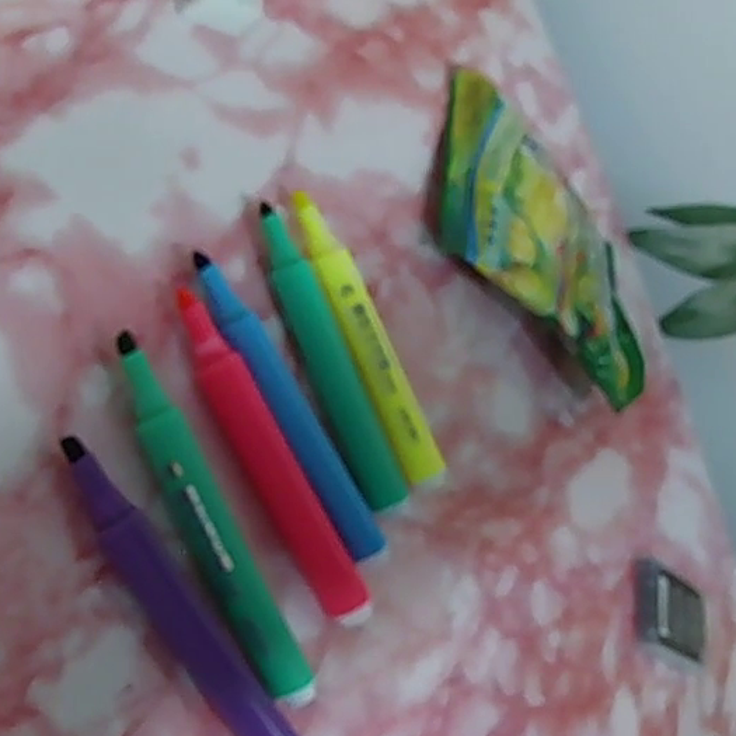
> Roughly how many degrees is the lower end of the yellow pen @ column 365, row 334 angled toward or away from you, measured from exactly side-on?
away from me by 4 degrees
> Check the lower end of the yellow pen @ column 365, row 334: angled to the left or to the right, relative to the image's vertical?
to the right
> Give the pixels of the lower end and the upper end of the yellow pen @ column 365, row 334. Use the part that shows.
column 431, row 479 and column 300, row 191
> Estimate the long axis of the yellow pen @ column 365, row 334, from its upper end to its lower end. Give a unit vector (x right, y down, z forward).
x=0.42, y=0.90, z=0.09
